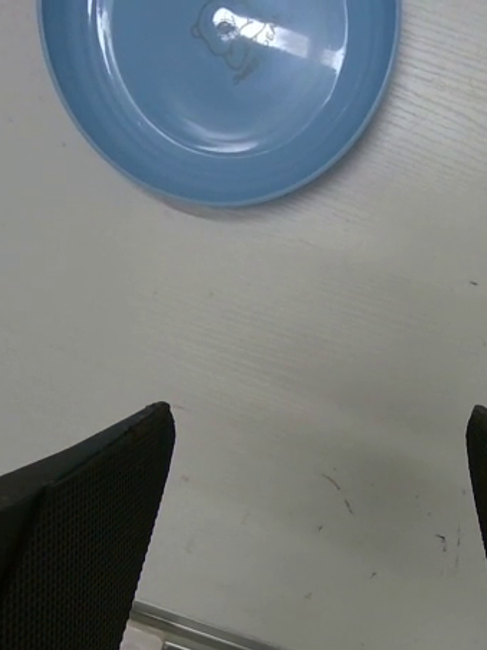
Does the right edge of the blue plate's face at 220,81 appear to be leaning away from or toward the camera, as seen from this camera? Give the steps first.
Normal (right, down, forward): [-0.23, 0.15, -0.96]
Result: toward

